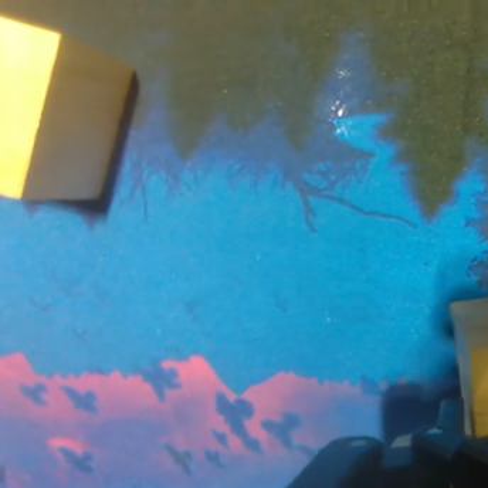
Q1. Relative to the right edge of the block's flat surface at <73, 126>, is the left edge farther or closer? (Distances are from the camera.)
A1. closer

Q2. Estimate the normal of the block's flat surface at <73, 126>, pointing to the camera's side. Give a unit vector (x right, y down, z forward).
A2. [0.94, 0.27, -0.20]

